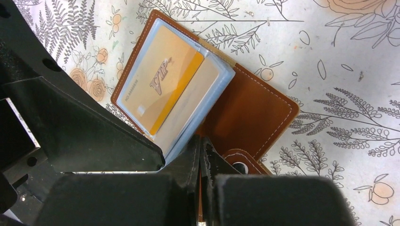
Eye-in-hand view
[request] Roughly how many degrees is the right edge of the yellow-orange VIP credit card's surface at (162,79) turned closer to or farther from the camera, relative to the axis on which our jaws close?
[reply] Closer by 31 degrees.
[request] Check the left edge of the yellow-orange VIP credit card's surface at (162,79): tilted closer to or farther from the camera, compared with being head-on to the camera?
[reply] Farther.
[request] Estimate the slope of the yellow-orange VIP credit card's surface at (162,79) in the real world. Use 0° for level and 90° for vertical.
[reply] 4 degrees.
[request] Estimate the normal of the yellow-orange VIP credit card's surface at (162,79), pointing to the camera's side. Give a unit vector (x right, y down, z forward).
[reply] (-0.53, 0.00, -0.85)
